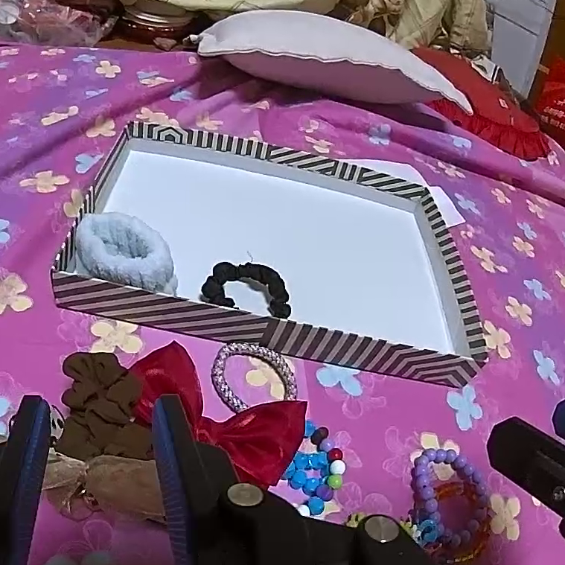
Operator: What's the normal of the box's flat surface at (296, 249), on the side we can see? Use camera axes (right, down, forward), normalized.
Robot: [0.28, -0.68, -0.68]
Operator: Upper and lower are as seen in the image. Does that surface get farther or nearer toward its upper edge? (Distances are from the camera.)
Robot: Farther.
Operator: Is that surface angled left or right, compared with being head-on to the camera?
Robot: Right.
